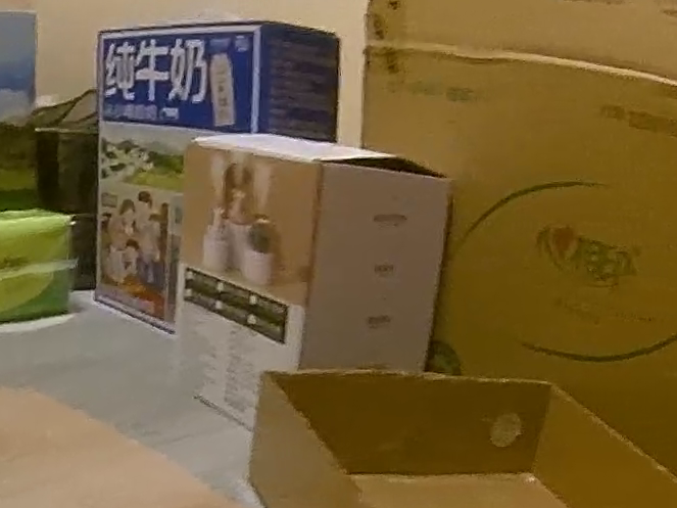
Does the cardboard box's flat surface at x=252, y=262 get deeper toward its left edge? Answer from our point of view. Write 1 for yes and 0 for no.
1
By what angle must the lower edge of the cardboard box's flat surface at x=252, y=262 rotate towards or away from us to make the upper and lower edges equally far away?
Turn it 4 degrees towards us
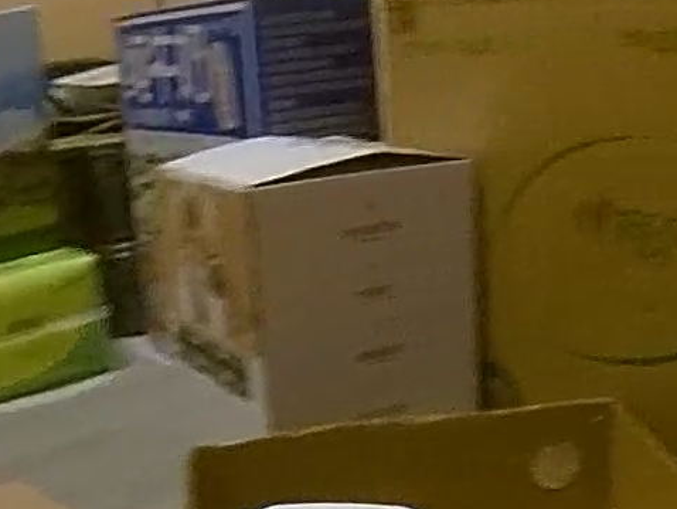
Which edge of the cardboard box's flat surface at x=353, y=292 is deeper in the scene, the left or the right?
The right edge
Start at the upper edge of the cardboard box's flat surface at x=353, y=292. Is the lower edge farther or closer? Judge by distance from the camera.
Farther
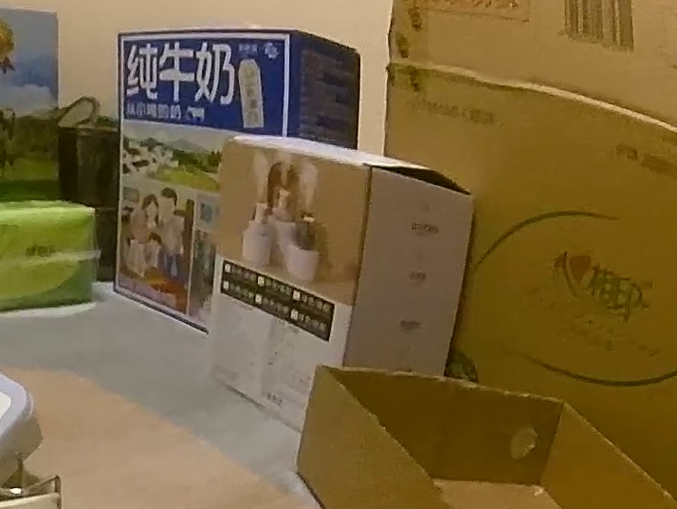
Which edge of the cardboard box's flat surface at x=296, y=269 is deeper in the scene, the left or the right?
The left edge
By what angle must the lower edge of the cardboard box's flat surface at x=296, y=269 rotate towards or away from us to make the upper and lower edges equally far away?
0 degrees
